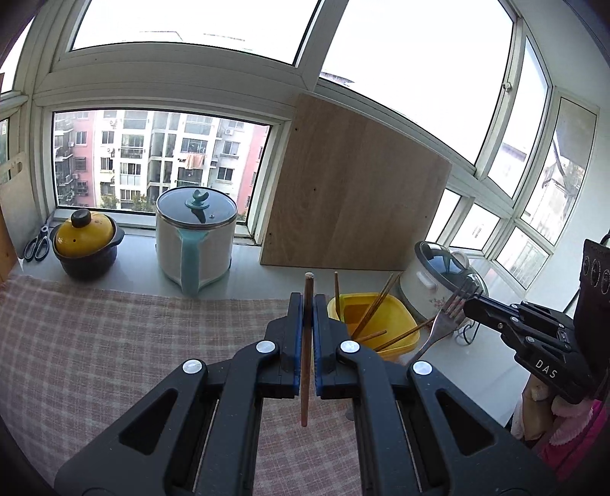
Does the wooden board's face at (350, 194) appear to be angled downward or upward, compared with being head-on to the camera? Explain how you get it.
Normal (right, down, forward): x=0.33, y=0.46, z=-0.82
Result: downward

